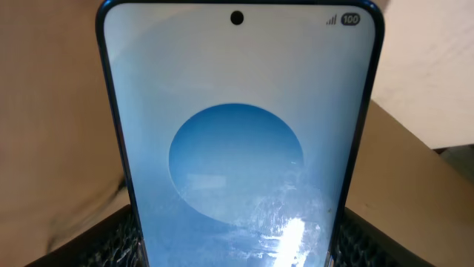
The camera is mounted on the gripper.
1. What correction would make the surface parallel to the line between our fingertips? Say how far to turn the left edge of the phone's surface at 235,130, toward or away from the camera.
turn it toward the camera by 1°
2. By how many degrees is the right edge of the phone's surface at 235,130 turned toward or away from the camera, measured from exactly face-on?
toward by 2°
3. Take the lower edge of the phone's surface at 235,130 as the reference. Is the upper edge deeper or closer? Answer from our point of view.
closer
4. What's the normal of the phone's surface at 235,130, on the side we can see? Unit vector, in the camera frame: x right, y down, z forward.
(-0.03, 0.37, -0.93)
